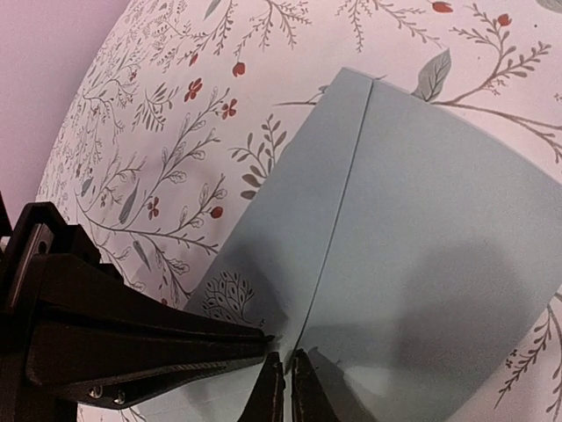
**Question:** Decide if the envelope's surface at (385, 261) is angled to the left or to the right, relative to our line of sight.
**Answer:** To the left

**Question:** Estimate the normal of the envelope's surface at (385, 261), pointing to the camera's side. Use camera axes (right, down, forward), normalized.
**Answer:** [-0.55, -0.22, -0.80]

